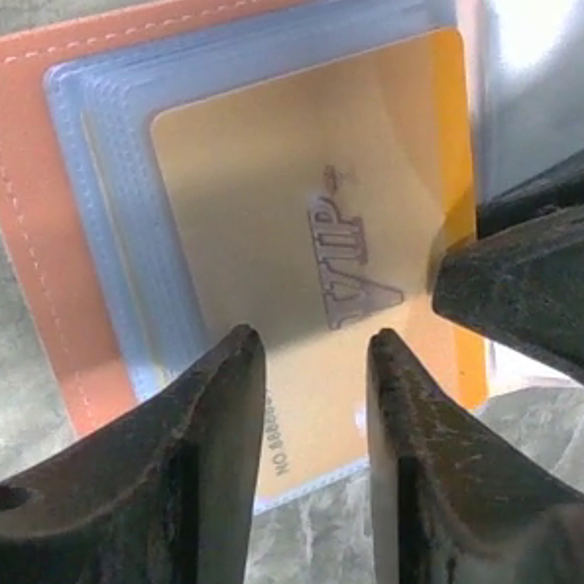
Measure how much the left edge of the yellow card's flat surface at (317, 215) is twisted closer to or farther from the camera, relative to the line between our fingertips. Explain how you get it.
Normal (right, down, forward): [0.20, 0.45, -0.87]
Line between the fingertips: [1.00, 0.01, -0.07]
Result: closer to the camera by 15 degrees
